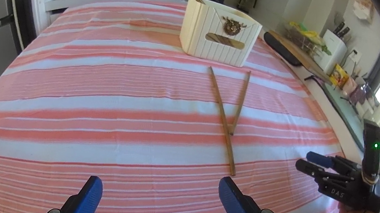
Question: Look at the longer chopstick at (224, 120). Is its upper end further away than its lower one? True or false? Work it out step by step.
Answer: Ends: upper (210, 66); lower (233, 175)
Axis, lower to upper (right, down, forward): (-0.05, -0.70, 0.71)
Result: true

